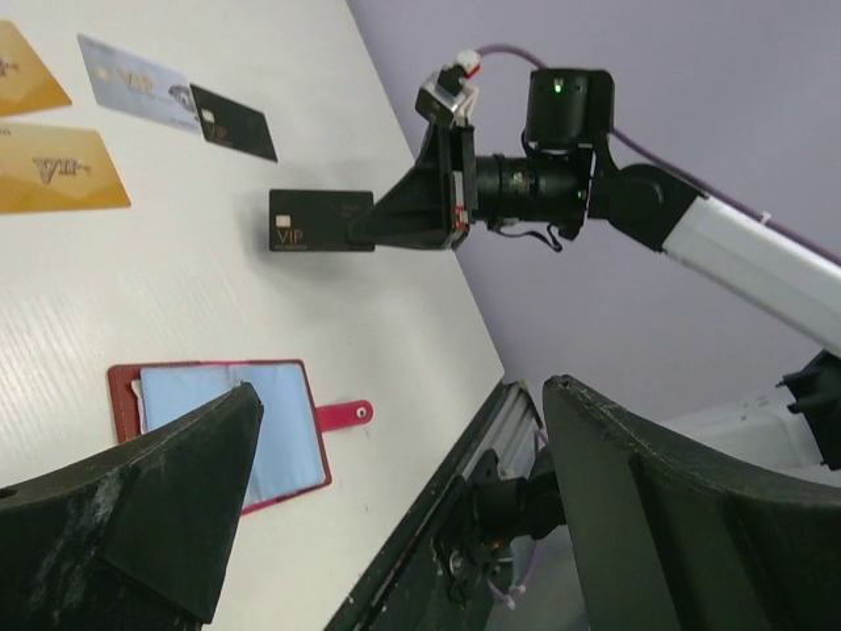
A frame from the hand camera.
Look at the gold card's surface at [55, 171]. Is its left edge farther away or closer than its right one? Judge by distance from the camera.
closer
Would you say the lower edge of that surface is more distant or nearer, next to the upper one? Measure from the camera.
nearer
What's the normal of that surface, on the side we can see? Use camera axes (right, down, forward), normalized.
x=0.83, y=-0.33, z=-0.45
